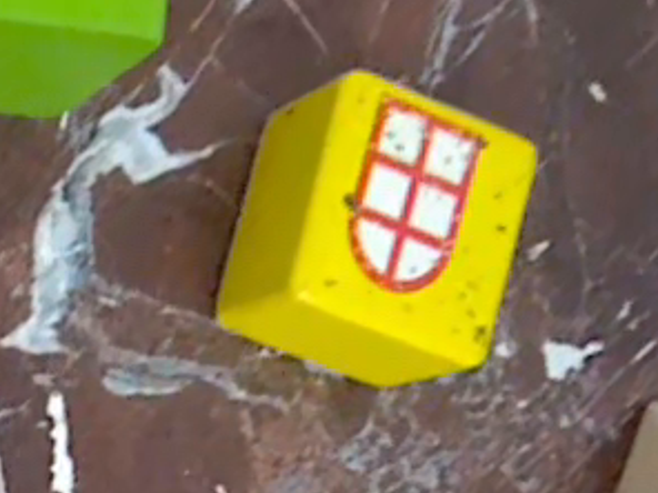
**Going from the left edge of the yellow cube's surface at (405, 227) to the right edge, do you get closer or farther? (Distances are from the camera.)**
farther

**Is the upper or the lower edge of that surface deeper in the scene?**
the upper edge

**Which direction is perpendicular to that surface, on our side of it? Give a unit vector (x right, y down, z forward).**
(0.55, -0.18, -0.82)

